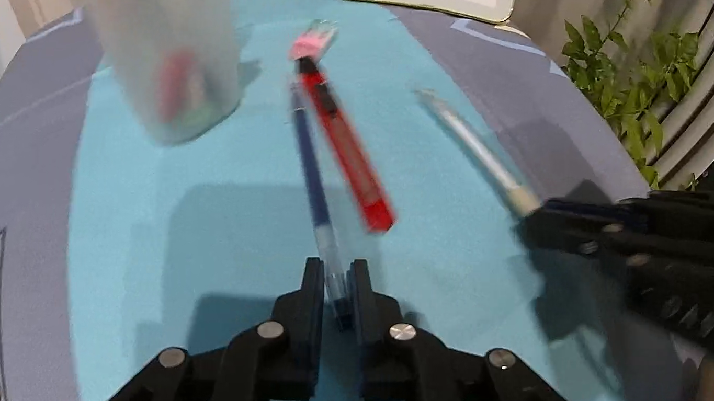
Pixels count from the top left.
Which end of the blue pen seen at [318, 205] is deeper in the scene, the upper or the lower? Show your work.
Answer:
Ends: upper [293, 82]; lower [346, 327]
Axis, lower to upper (right, down, forward): x=-0.24, y=-0.85, z=0.47
Result: the upper end
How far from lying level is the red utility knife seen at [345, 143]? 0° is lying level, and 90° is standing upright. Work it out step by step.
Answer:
Ends: upper [302, 57]; lower [387, 230]
Axis, lower to upper (right, down, forward): x=-0.38, y=-0.83, z=0.40
Up: x=0.14, y=-0.50, z=-0.86
Result: 1 deg
